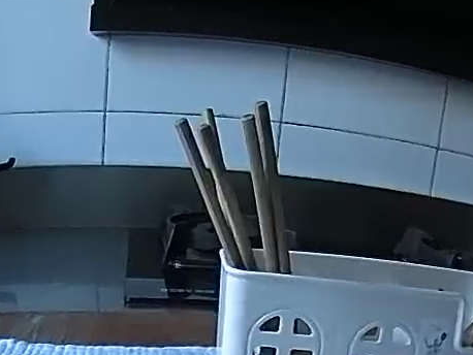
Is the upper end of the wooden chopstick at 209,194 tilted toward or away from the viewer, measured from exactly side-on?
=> toward
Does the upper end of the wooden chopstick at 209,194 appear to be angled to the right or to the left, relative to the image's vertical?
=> left
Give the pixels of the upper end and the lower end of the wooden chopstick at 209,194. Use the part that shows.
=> 178,119 and 239,271
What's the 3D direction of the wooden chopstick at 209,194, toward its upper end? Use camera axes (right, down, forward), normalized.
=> [-0.31, -0.89, -0.34]
